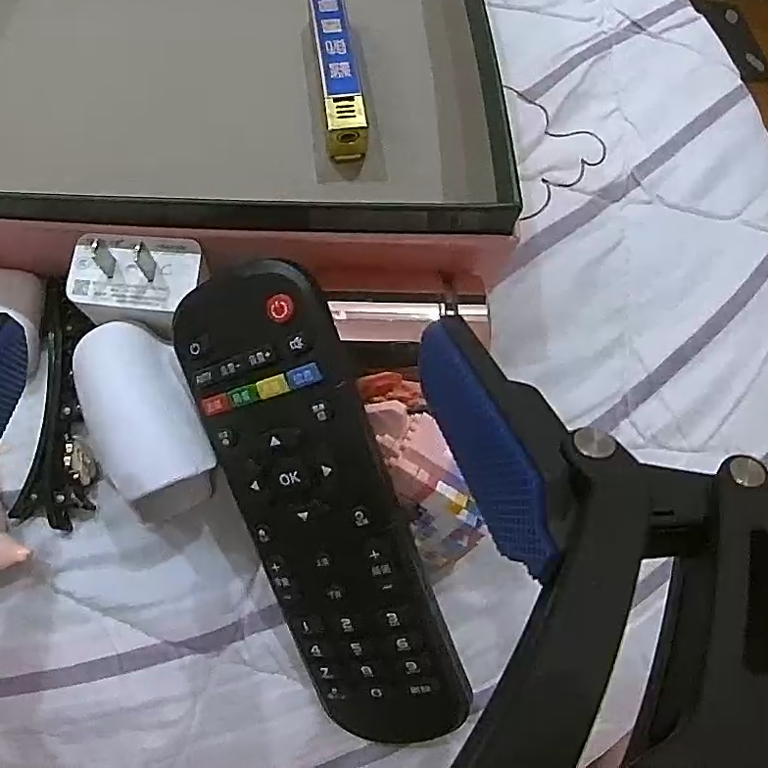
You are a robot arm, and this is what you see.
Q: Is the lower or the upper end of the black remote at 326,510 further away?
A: lower
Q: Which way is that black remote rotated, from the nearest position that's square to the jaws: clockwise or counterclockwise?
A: CCW
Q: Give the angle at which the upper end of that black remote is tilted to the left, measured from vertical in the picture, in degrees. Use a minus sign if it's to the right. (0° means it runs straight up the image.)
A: 21
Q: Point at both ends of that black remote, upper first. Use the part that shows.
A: 236,264 and 416,745
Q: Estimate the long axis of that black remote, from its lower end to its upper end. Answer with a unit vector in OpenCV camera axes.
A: x=-0.36, y=-0.93, z=-0.13
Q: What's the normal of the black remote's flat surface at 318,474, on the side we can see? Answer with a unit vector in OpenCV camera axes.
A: x=-0.30, y=0.24, z=-0.92
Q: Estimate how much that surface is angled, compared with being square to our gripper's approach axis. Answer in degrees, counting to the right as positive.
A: -35
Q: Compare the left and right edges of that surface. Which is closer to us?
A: right
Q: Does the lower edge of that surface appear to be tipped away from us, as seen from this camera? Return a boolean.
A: true
